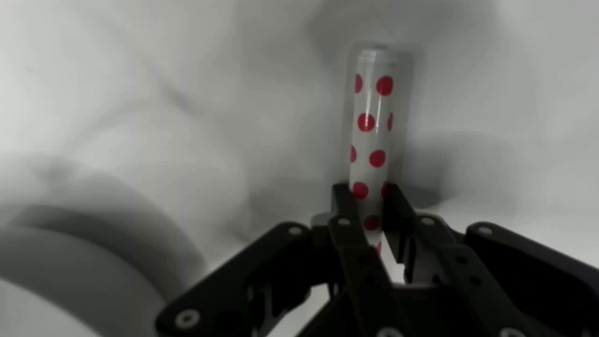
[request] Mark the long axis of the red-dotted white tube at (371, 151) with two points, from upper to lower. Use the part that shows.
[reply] (376, 48) and (366, 250)
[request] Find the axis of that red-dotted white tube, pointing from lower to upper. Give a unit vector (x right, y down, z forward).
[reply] x=0.00, y=-0.97, z=-0.24
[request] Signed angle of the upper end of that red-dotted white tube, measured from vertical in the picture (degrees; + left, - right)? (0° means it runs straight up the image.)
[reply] -3
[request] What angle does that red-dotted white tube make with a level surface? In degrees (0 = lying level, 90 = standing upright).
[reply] 6°.
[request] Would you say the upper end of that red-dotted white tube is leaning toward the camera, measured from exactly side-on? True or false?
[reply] True.
